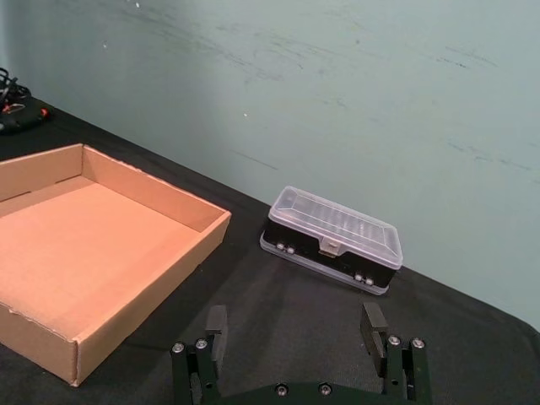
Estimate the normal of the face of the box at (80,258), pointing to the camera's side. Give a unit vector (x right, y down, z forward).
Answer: x=0.30, y=-0.85, z=-0.44
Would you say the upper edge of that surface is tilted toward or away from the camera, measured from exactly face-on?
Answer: Away.
